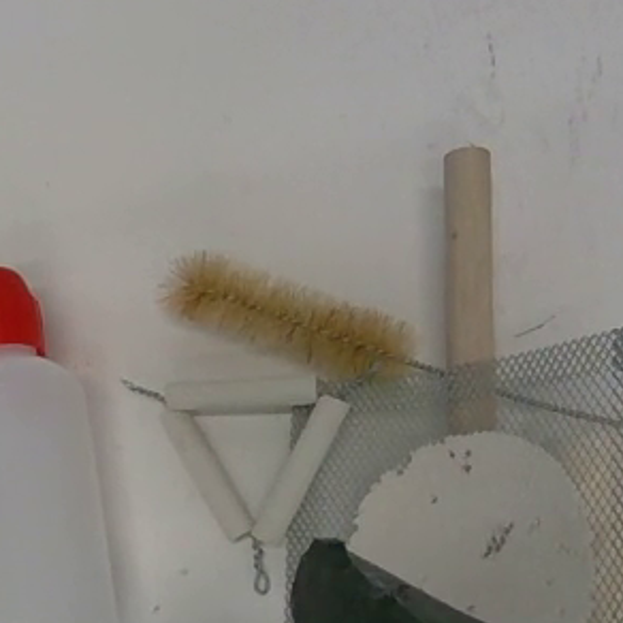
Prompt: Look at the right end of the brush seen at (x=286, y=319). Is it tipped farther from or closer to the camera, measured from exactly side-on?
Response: Closer

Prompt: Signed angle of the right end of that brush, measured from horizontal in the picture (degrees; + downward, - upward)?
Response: 19

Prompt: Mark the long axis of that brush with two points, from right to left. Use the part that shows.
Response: (x=409, y=363) and (x=168, y=278)

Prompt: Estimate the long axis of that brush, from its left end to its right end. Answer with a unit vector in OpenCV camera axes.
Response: (0.90, 0.33, -0.29)

